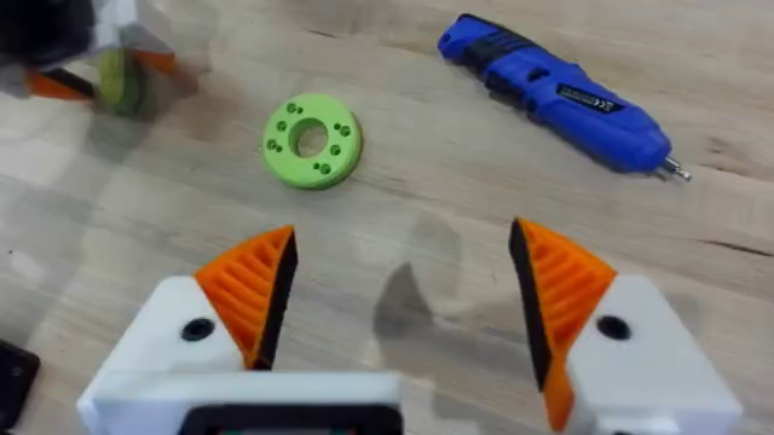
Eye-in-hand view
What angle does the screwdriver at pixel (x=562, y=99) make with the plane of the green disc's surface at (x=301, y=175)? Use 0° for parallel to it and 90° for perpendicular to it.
0 degrees
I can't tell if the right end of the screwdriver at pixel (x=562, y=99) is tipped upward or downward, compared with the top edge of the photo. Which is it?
downward
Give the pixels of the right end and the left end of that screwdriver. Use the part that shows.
(x=689, y=179) and (x=446, y=27)
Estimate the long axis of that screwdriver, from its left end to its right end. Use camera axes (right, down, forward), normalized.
[0.76, 0.60, -0.25]
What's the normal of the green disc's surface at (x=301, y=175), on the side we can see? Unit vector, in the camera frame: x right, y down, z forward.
[-0.16, -0.18, -0.97]
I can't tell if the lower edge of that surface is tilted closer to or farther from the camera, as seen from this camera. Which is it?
closer to the camera
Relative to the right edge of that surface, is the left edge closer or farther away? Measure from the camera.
farther away
